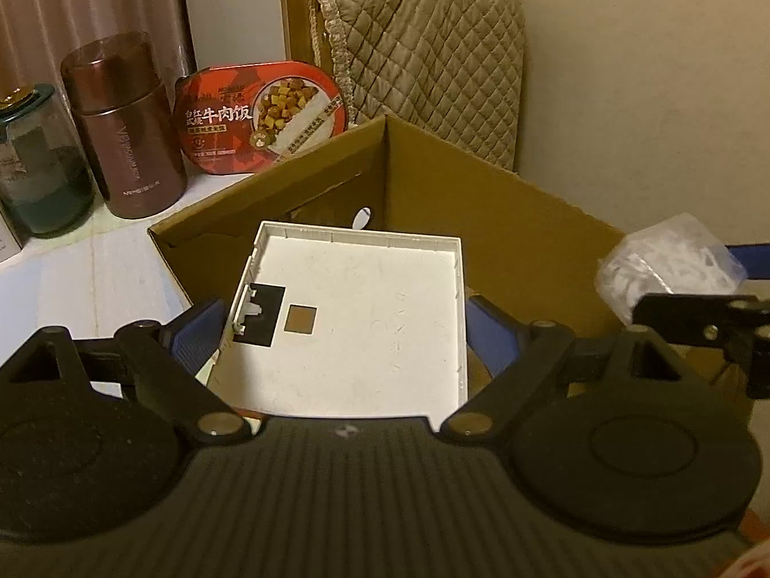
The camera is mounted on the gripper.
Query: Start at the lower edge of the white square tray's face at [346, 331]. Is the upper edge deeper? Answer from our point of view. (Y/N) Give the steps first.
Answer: Normal (right, down, forward): x=0.04, y=-0.53, z=-0.85
Result: Y
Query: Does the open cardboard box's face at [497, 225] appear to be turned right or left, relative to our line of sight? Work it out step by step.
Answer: Normal (right, down, forward): x=-0.70, y=0.55, z=-0.46
Result: left
